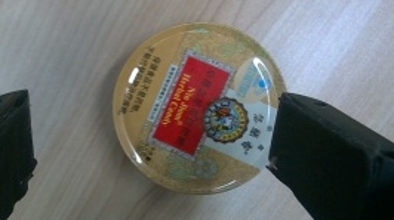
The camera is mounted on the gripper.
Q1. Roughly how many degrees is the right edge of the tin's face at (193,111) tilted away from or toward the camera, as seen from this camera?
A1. 7 deg away from the camera

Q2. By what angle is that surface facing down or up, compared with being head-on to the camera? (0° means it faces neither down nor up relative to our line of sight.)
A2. 2 deg down

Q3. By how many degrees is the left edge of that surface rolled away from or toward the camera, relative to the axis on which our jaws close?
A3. 5 deg away from the camera

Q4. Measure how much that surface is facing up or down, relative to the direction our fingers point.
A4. 17 deg up

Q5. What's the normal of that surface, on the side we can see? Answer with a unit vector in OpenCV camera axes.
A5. [0.14, 0.04, -0.99]

